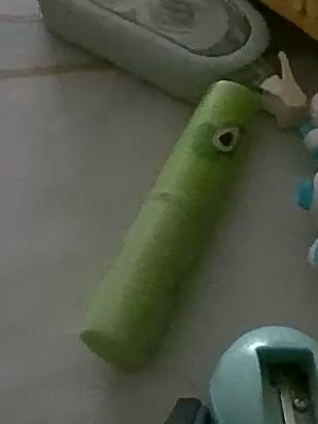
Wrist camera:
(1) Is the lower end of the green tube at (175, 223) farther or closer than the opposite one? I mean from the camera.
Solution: closer
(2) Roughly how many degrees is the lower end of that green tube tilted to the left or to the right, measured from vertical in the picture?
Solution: left by 25°
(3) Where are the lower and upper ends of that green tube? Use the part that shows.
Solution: (109, 365) and (243, 82)
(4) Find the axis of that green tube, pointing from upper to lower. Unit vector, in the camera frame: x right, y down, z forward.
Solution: [-0.39, 0.79, -0.47]
